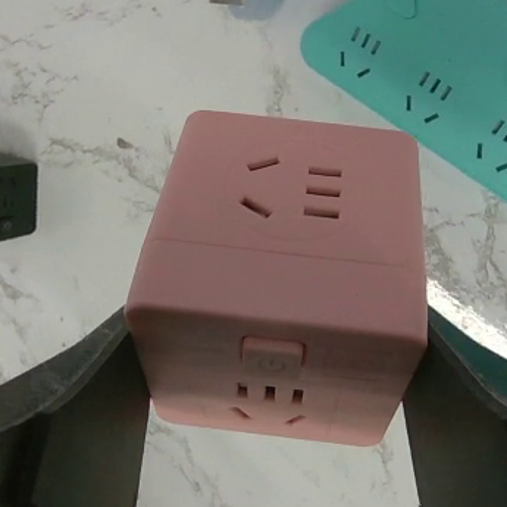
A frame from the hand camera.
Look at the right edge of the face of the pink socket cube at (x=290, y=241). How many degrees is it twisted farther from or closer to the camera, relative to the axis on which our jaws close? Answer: Farther by 2 deg
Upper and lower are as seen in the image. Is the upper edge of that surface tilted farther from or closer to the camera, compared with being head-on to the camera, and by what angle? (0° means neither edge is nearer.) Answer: Farther by 37 deg
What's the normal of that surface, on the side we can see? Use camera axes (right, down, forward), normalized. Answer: (0.00, -0.59, -0.81)
